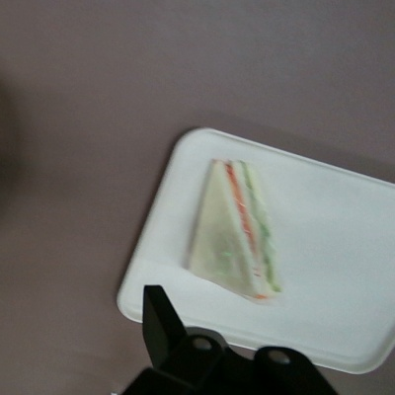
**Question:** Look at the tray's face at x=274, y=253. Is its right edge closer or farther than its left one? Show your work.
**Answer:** Normal (right, down, forward): (0.27, 0.40, -0.88)
Result: farther

